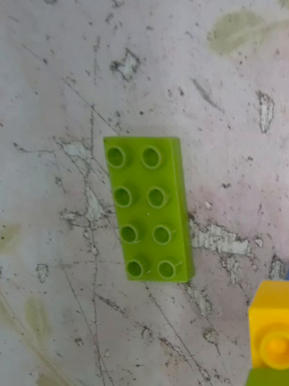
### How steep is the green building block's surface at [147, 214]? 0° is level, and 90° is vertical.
2°

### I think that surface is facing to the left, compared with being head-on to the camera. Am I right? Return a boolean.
True

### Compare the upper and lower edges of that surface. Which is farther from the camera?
Lower

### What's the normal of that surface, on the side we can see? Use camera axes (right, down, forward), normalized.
x=-0.45, y=0.13, z=-0.88

